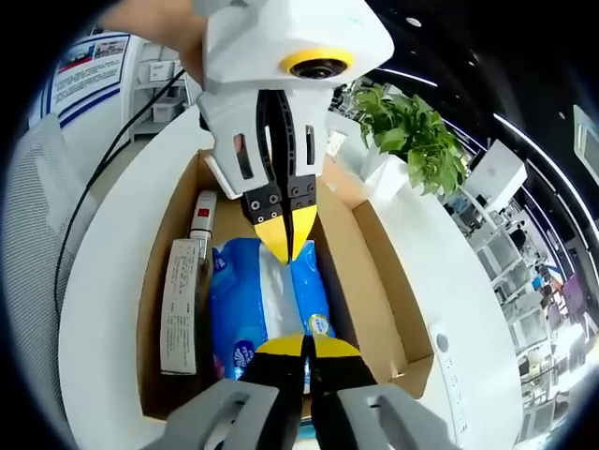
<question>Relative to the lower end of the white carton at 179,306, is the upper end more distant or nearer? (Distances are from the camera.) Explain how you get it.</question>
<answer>Ends: upper 189,237; lower 179,374
Axis, lower to upper (right, down, forward): (-0.17, -0.73, 0.66)
Result: more distant</answer>
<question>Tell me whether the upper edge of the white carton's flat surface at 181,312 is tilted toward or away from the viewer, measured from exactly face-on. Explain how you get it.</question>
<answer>Normal (right, down, forward): (0.39, -0.67, -0.63)
Result: away</answer>
